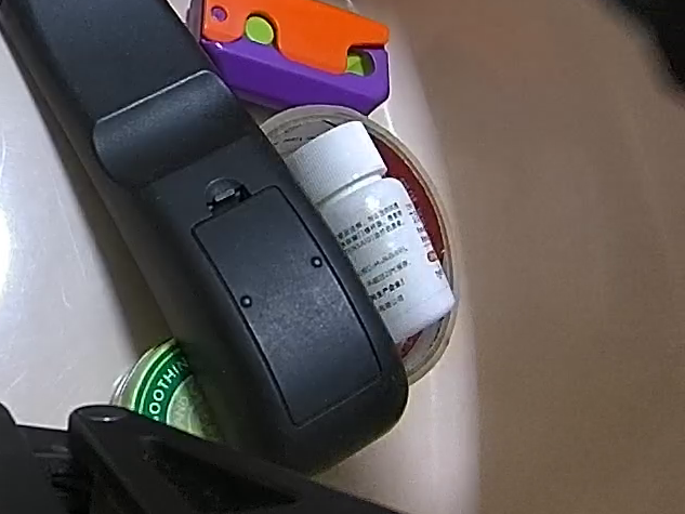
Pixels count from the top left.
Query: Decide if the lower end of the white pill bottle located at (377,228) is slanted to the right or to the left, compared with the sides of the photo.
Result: Right.
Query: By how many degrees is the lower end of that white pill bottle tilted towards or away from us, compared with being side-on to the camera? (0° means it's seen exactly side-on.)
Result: Towards by 3 degrees.
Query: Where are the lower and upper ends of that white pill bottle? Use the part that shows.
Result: (429,326) and (320,131)
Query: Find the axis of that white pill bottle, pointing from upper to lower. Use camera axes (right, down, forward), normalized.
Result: (0.52, 0.85, -0.05)
